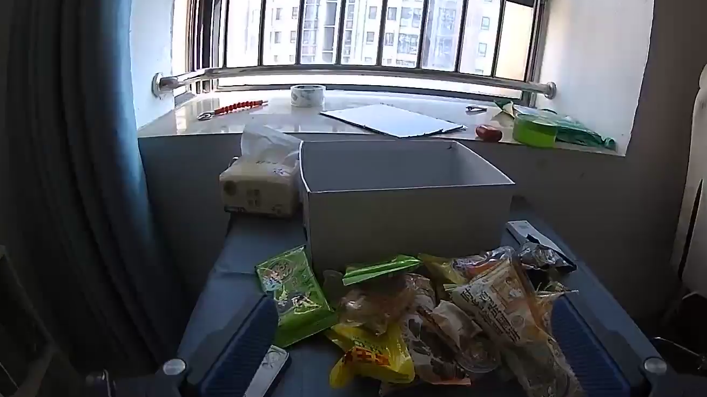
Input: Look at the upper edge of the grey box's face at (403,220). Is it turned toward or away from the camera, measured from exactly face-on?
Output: Toward the camera.
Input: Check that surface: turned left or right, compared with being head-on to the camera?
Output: Right.
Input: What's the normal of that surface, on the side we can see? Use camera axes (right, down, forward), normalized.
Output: (0.15, 0.44, -0.88)
